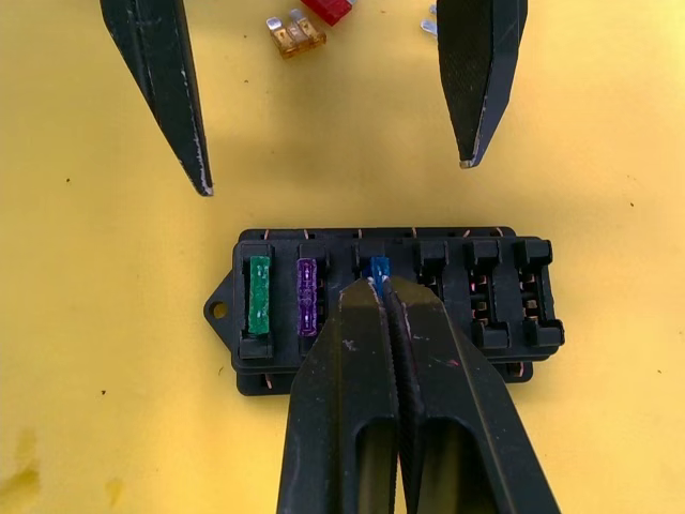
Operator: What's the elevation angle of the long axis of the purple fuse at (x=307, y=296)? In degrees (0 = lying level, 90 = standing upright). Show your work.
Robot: Ends: upper (x=307, y=258); lower (x=307, y=335)
Axis, lower to upper (right, down, forward): x=-0.01, y=-0.99, z=0.16
Up: x=0.11, y=-0.21, z=-0.97
Result: 3 degrees
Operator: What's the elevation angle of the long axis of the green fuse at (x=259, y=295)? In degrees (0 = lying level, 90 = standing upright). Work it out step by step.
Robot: Ends: lower (x=258, y=334); upper (x=260, y=256)
Axis, upper to lower (right, down, forward): x=0.01, y=0.97, z=-0.22
Up: x=0.11, y=-0.21, z=-0.97
Result: 1 degree
